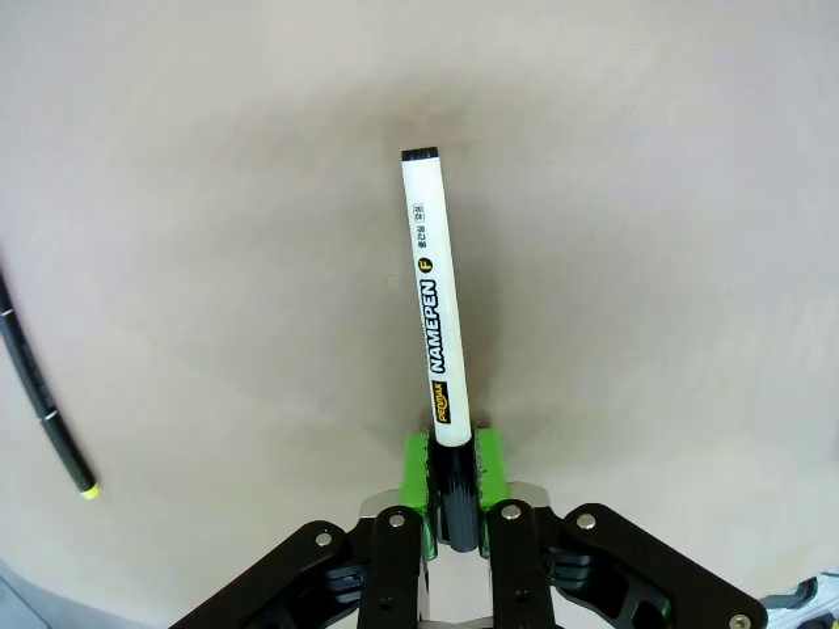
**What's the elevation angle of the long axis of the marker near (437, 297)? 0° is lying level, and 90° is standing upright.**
7°

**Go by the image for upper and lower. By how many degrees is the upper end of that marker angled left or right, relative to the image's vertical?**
7° left

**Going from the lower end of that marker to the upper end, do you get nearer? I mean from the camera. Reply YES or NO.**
YES

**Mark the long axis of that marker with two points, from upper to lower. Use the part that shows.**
(417, 148) and (456, 446)

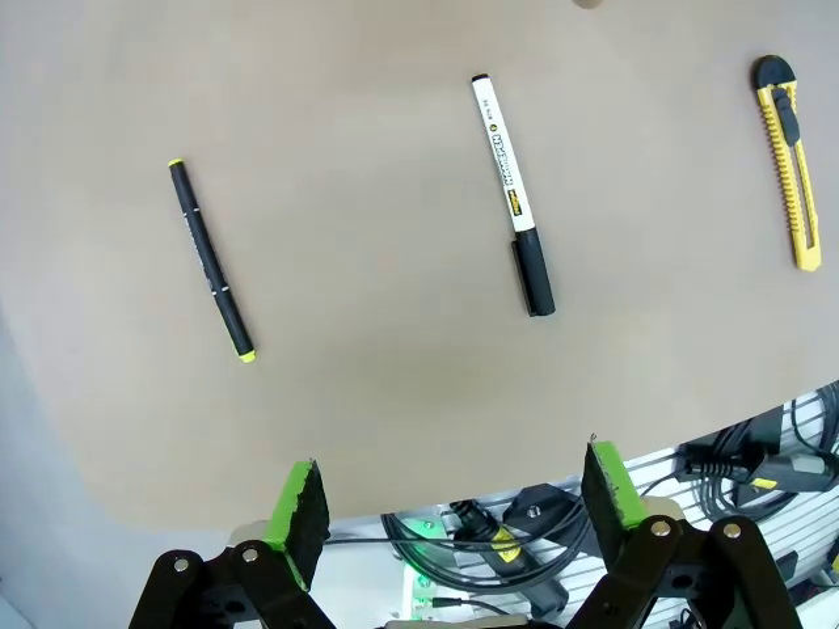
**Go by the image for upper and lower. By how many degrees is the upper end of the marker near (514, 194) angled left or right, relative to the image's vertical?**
15° left

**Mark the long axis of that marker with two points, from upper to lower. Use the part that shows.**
(479, 74) and (544, 315)

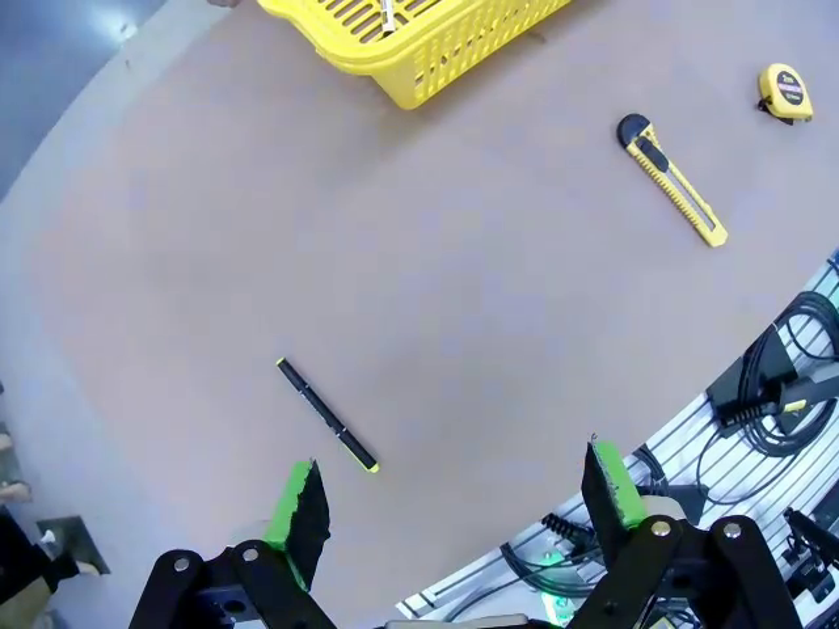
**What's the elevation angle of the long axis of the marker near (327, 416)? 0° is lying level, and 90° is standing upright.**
0°

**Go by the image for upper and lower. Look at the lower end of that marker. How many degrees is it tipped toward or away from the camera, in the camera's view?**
3° away

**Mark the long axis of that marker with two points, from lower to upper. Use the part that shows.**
(377, 471) and (279, 359)

